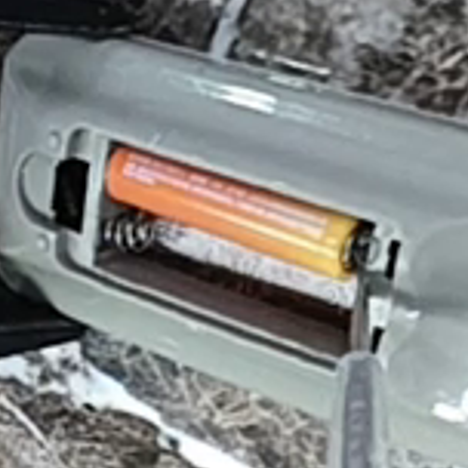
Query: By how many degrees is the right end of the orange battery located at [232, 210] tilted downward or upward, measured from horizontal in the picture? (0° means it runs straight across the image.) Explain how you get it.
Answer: Ends: right [357, 252]; left [108, 167]
Result: 19° downward
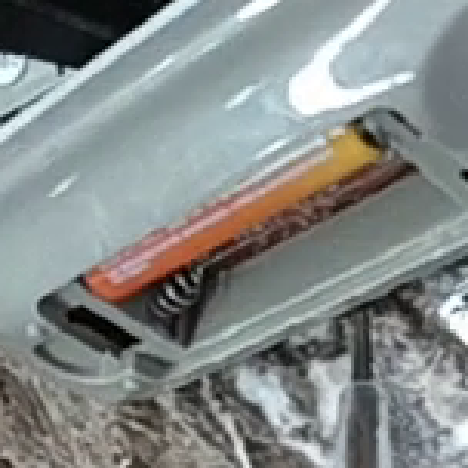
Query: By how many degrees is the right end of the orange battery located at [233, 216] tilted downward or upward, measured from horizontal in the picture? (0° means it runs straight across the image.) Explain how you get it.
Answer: Ends: right [375, 138]; left [91, 294]
Result: 29° upward
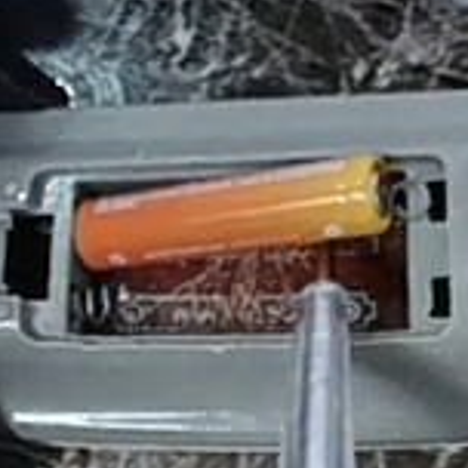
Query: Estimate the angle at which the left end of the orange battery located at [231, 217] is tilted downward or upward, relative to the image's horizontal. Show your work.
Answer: Ends: left [73, 238]; right [388, 193]
Result: 8° downward
